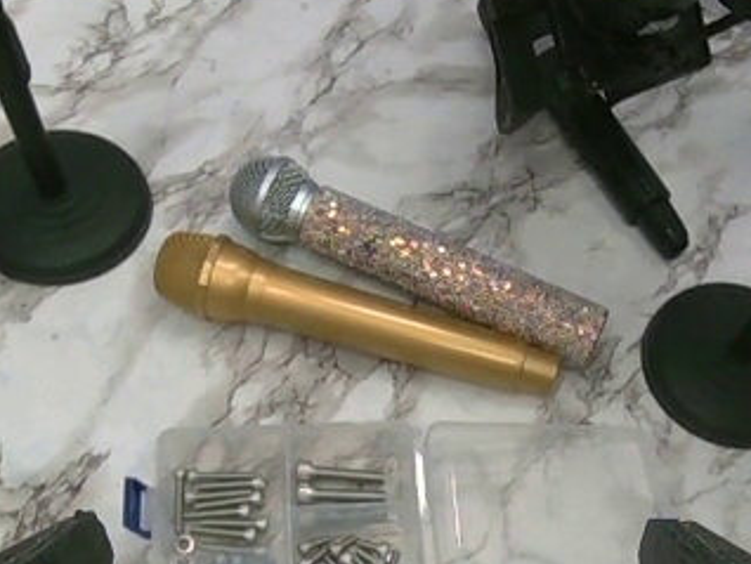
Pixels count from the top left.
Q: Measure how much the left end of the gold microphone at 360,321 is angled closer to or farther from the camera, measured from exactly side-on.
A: farther from the camera by 2 degrees
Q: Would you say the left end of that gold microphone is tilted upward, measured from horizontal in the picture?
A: yep
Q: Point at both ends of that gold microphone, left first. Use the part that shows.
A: 156,263 and 557,377
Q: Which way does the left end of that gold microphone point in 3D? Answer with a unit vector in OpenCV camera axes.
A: (-0.96, -0.27, 0.02)
